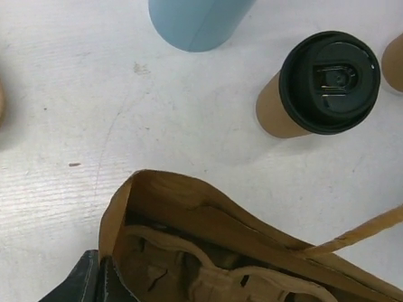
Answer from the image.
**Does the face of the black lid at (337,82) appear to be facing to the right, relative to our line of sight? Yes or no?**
Yes.

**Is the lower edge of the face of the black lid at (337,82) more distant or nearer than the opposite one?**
Nearer.

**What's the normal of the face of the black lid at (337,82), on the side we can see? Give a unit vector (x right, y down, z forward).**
x=0.30, y=-0.17, z=-0.94

